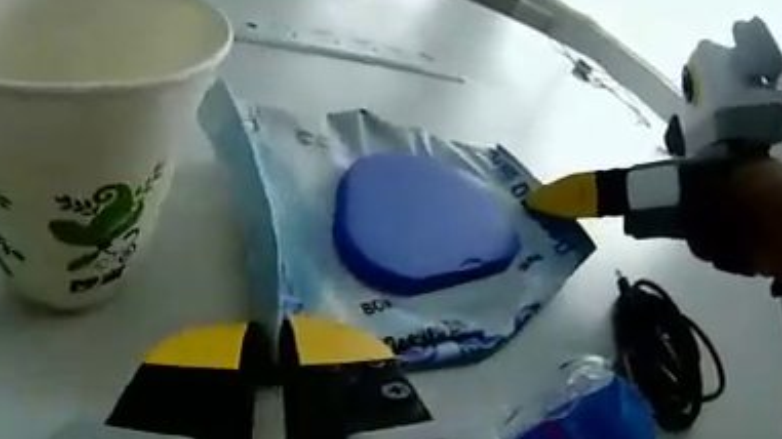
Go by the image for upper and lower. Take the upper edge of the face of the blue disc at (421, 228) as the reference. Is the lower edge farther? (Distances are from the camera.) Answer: no
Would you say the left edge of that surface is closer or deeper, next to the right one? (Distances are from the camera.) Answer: closer
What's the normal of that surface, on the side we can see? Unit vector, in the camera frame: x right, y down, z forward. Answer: (0.48, -0.65, -0.59)
